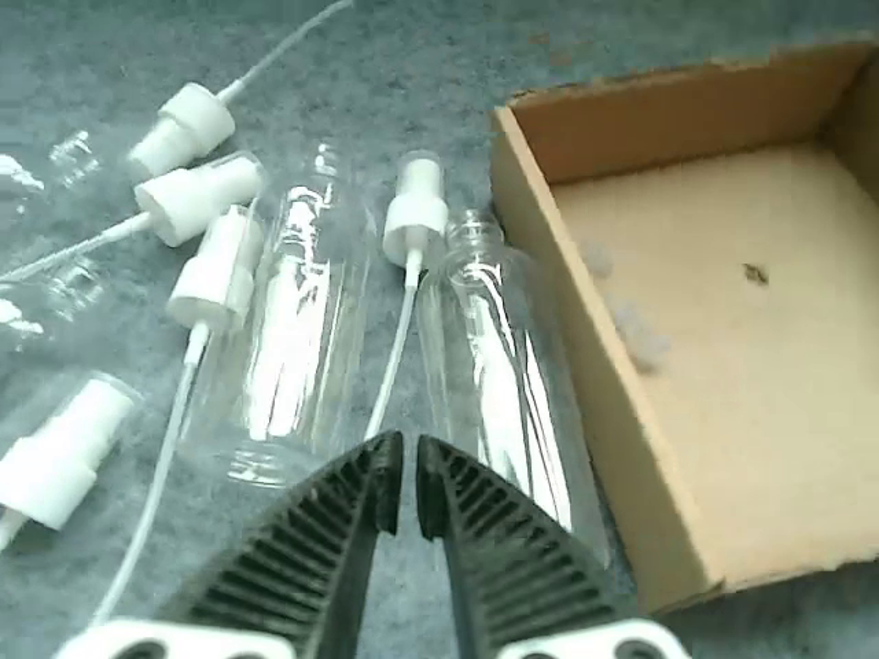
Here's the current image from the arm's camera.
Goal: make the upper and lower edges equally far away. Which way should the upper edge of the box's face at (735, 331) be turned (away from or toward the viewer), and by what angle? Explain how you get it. Normal (right, down, forward): [0.06, -0.48, -0.87]
Result: turn it toward the viewer by 32 deg
